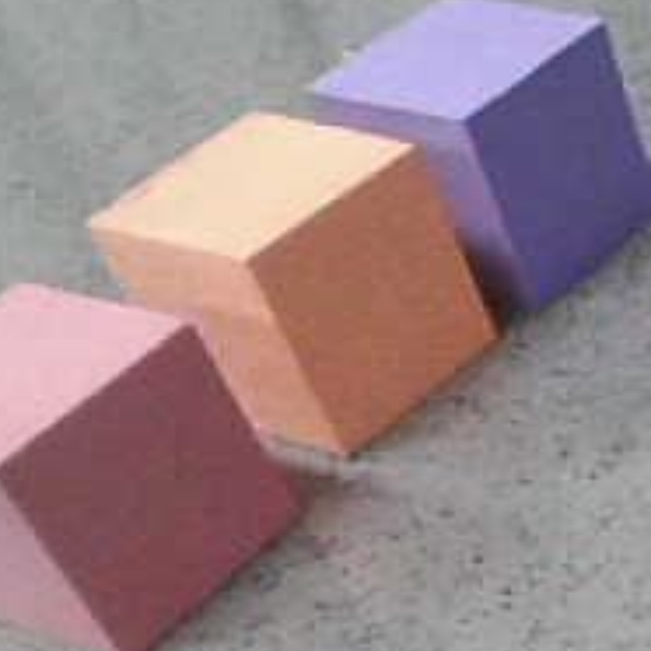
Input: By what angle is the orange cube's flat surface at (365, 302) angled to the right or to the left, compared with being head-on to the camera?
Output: 39° right
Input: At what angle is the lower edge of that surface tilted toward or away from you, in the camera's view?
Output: 11° away
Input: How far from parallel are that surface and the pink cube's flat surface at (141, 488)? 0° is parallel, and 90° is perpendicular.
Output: 3°
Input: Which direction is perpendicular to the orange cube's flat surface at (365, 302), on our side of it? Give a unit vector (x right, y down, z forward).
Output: [0.61, 0.16, -0.78]
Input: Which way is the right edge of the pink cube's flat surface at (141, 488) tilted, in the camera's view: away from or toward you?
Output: away
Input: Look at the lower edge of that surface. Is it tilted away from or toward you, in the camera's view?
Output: away
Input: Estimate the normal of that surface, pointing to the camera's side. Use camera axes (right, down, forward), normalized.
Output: [0.65, 0.13, -0.75]
